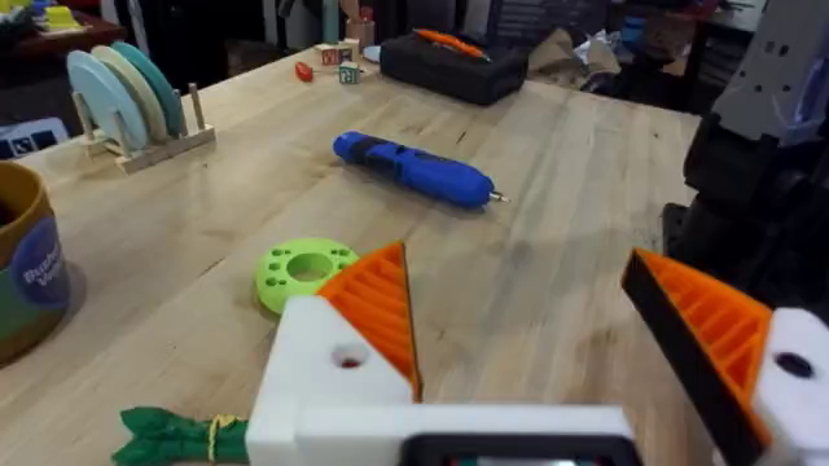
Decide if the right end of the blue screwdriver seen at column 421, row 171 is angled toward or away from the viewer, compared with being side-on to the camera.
Toward
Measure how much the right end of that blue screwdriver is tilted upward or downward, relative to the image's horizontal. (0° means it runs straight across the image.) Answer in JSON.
{"direction": "down", "degrees": 19}
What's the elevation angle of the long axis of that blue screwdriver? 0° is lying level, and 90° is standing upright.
1°
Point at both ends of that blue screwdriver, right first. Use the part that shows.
column 507, row 201 and column 334, row 140
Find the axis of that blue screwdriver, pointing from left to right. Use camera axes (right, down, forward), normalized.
(0.84, 0.35, -0.41)
